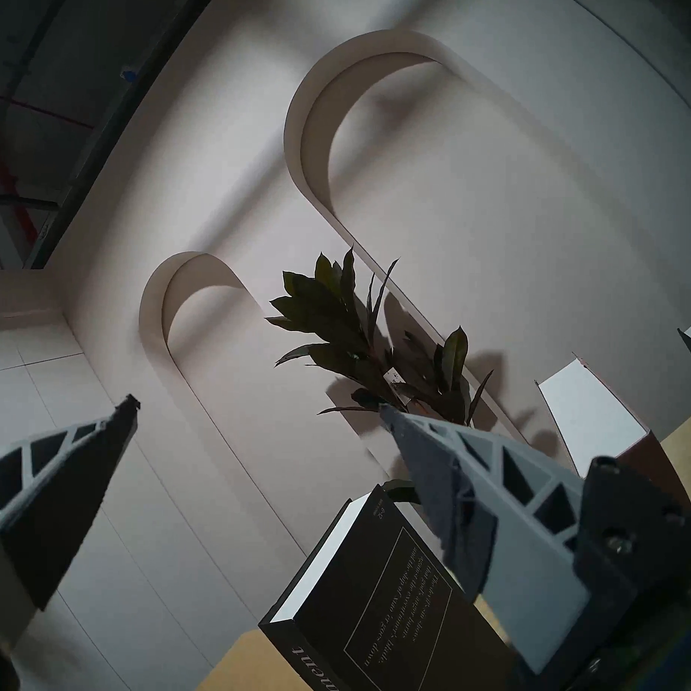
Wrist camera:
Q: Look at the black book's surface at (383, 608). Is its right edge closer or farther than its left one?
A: farther
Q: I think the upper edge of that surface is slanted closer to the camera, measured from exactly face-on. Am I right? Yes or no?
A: no
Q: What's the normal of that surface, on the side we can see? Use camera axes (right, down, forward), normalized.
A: x=0.69, y=-0.58, z=-0.43
